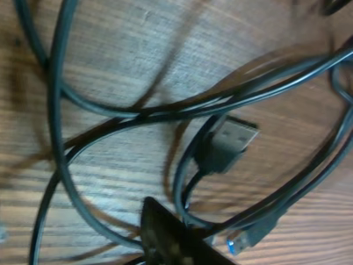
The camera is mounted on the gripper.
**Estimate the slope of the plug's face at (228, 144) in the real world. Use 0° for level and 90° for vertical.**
3°

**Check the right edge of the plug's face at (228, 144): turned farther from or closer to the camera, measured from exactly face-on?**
farther

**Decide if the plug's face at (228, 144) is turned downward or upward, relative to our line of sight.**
down

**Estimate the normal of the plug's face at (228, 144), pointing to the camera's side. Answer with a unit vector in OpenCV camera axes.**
[0.64, 0.41, -0.65]

